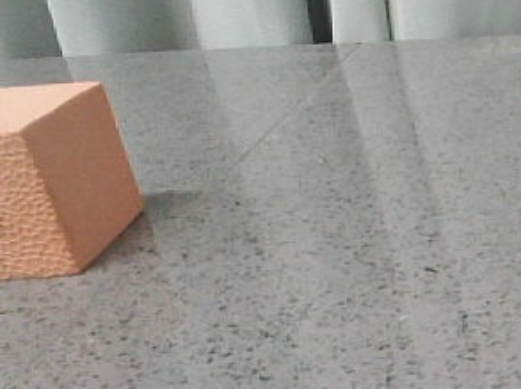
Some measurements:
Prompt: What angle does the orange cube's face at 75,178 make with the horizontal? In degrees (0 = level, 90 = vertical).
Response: 88 degrees

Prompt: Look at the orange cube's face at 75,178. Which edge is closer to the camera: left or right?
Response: left

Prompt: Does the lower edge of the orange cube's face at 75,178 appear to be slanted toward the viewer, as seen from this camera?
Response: yes

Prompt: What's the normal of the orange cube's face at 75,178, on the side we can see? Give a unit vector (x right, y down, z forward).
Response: x=0.91, y=-0.09, z=-0.41

